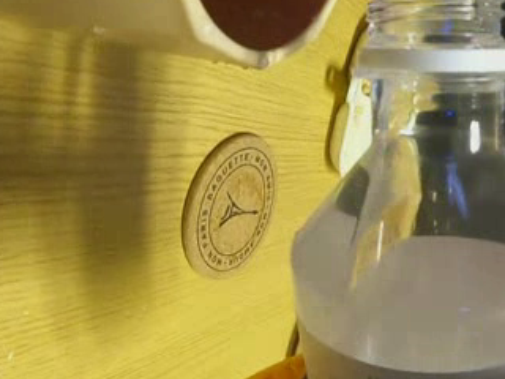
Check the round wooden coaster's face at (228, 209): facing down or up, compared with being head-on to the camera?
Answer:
down
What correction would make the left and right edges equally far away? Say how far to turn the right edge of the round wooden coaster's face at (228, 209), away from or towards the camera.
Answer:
turn it 56° towards the camera
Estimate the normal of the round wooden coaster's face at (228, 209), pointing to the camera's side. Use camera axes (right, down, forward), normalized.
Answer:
[0.84, 0.17, -0.51]
